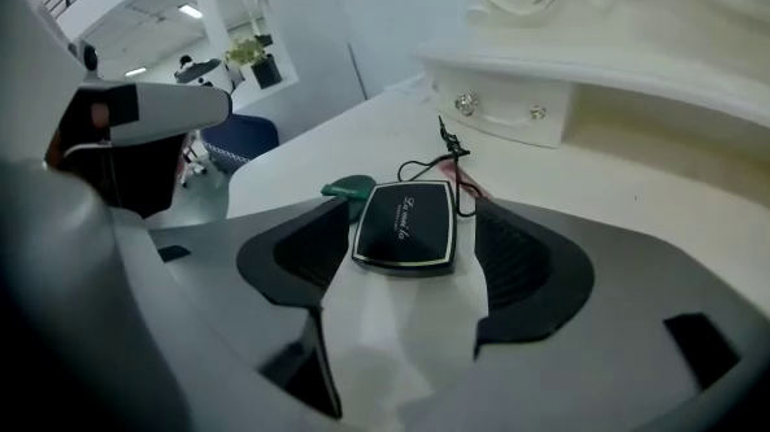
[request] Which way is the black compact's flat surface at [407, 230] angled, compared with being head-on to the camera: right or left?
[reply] Left.
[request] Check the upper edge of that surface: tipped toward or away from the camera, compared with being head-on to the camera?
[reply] Away from the camera.
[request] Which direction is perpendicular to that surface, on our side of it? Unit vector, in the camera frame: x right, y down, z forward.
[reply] [-0.29, -0.50, -0.82]
